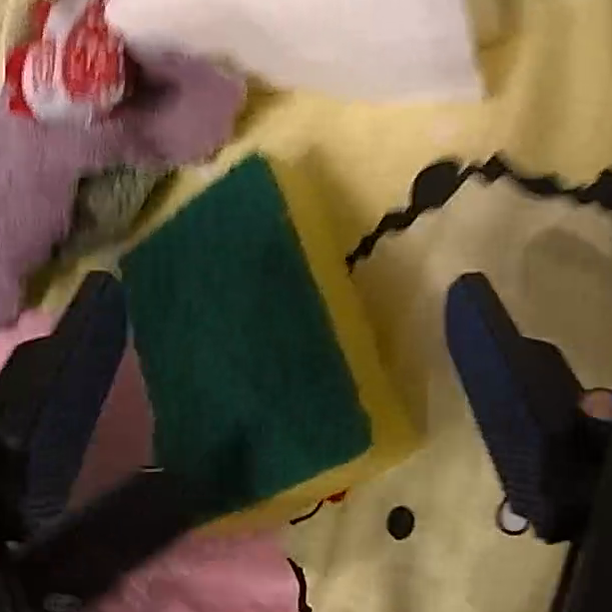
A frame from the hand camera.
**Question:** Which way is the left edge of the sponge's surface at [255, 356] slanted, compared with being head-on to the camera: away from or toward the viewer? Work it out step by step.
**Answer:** Normal (right, down, forward): x=-0.48, y=-0.21, z=-0.85
Result: Away

